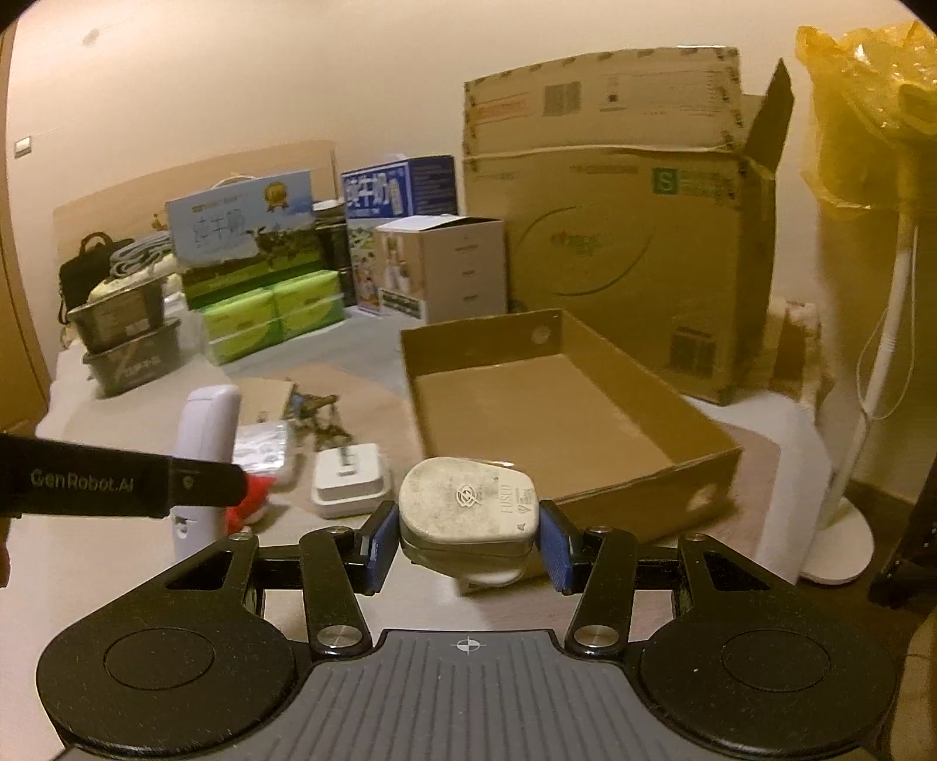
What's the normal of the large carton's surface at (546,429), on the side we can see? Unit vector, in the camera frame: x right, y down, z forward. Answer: x=-0.07, y=-0.89, z=-0.45
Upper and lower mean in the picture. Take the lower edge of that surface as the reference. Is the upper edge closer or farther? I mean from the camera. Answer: Farther.
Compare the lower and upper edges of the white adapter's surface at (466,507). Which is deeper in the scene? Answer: Upper.
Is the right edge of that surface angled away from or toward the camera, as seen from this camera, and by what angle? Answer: 3° away.
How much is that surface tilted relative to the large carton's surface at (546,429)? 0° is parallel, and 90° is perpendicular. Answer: 18°.
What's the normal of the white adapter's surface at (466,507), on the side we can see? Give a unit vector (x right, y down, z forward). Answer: x=0.05, y=-0.72, z=-0.69
